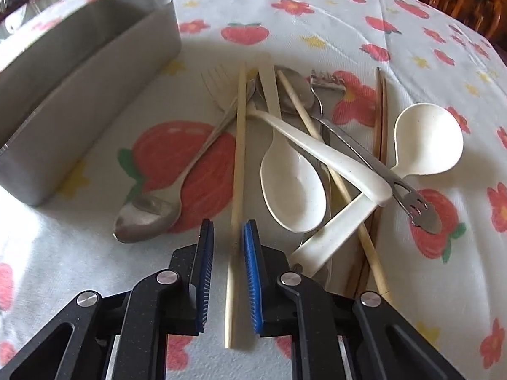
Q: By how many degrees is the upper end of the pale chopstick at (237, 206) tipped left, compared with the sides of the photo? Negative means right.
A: -3
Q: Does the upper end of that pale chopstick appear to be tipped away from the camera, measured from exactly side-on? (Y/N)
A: Y
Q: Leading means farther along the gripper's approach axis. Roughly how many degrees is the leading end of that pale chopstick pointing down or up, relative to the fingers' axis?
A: 42° up.
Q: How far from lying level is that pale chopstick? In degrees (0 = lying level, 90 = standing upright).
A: 0°.
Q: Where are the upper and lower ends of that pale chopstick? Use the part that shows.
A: (243, 62) and (228, 348)
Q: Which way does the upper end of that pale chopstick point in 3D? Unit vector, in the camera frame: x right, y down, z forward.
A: (0.01, -0.89, 0.47)
